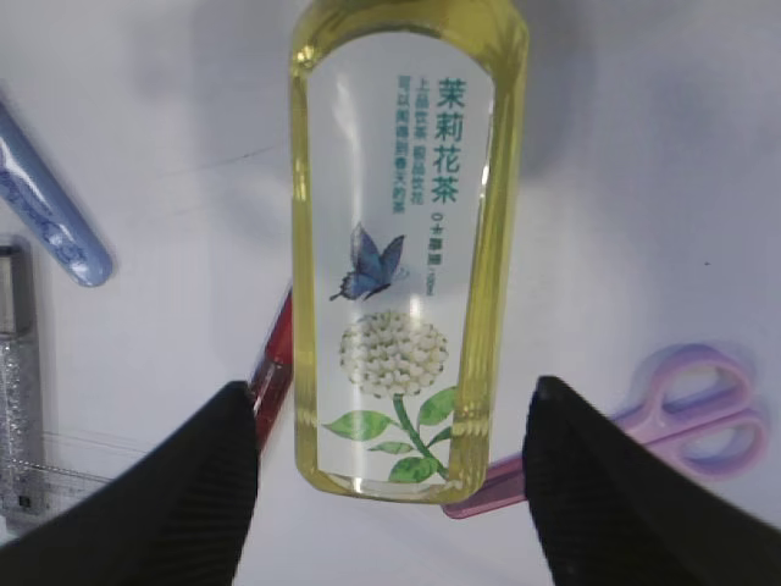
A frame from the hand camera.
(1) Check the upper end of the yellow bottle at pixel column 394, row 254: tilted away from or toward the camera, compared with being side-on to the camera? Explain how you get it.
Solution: Ends: upper column 391, row 0; lower column 397, row 503
Axis, lower to upper (right, down, forward): (-0.01, -0.93, -0.36)
Result: toward
